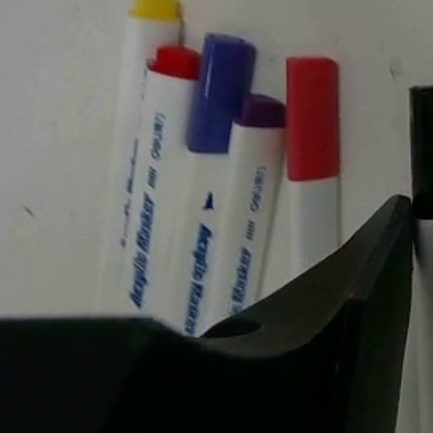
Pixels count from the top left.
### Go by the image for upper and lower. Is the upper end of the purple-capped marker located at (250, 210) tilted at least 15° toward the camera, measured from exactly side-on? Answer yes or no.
Yes.

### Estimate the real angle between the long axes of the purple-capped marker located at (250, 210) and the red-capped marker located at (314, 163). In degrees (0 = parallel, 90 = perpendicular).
11°.

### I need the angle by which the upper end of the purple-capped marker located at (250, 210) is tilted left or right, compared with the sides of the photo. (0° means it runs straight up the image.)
9° right.

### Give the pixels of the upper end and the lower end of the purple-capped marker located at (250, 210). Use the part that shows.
(269, 96) and (230, 330)

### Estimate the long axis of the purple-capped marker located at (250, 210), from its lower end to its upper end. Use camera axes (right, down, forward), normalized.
(0.11, -0.90, -0.42)

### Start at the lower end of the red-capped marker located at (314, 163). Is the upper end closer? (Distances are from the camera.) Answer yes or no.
Yes.

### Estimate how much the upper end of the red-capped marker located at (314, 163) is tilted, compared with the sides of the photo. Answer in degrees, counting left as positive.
0

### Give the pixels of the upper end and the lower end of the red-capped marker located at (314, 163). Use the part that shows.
(314, 56) and (314, 272)

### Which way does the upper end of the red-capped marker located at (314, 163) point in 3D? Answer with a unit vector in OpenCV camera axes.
(-0.06, -0.94, -0.35)

